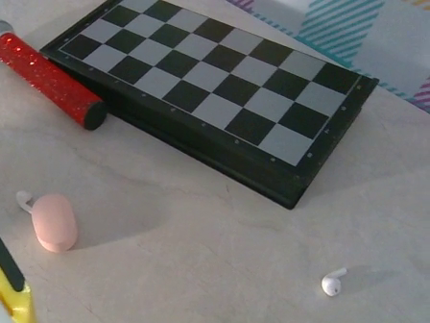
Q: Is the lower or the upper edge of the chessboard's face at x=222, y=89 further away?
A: Upper
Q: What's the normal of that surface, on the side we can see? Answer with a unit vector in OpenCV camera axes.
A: (0.14, -0.64, -0.76)
